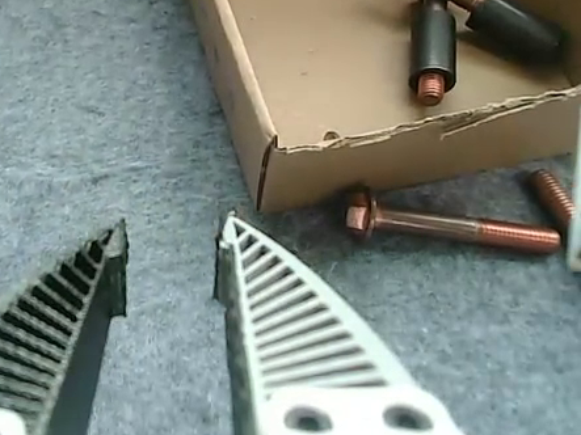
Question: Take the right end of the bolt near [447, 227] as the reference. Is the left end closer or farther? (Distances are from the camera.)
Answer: closer

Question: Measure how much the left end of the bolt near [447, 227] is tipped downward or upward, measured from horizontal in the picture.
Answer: up by 8°

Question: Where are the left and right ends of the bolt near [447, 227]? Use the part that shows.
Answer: [346, 212] and [561, 243]

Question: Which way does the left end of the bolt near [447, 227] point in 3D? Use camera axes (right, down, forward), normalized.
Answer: [-0.98, -0.13, -0.16]

